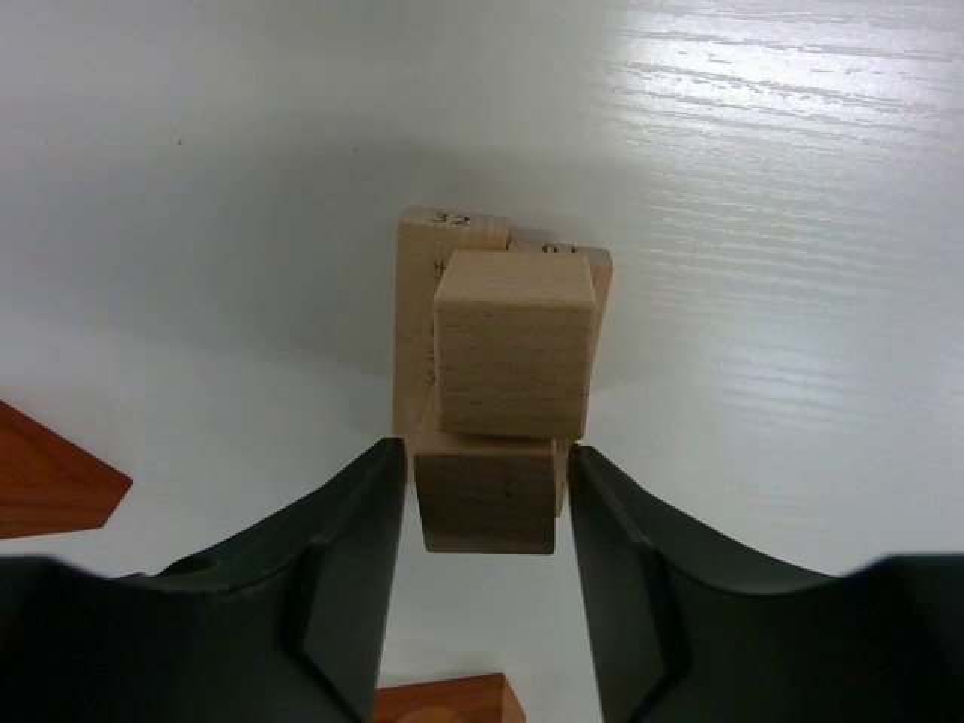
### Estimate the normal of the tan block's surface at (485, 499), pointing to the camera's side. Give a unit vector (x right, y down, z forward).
[-0.08, 0.50, -0.86]

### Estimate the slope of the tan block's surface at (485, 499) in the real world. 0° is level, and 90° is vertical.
3 degrees

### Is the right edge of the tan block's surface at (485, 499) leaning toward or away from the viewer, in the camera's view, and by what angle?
toward by 6 degrees

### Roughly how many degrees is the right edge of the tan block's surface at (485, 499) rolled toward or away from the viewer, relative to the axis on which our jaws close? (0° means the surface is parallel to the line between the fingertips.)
toward by 4 degrees

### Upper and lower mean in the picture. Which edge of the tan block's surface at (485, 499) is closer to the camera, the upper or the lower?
upper

